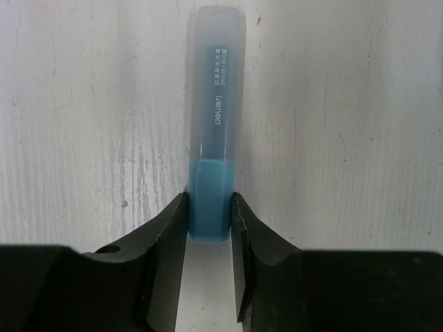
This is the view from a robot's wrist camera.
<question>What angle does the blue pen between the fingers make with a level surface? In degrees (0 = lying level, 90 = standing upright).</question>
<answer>5°</answer>
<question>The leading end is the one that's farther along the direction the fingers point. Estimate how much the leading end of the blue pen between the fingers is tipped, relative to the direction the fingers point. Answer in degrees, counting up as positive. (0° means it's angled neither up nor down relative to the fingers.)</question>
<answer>42</answer>
